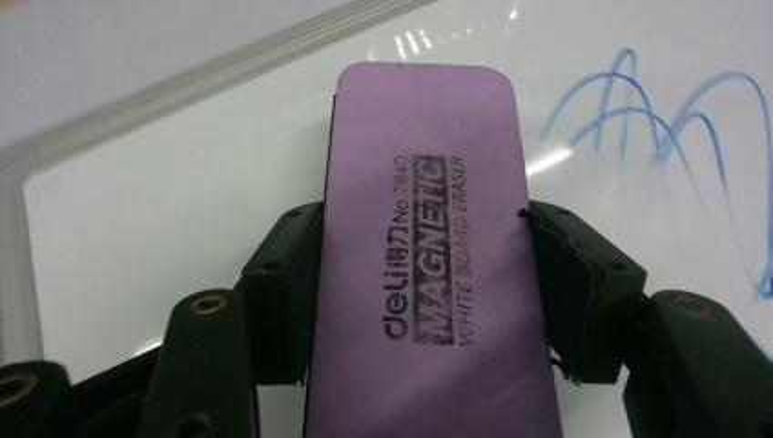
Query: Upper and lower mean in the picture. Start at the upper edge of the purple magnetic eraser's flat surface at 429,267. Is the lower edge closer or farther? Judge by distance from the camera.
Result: Closer.
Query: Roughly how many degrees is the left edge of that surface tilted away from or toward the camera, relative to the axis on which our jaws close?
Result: 2° toward.
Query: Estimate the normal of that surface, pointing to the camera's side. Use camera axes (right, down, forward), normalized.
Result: x=0.05, y=-0.37, z=-0.93
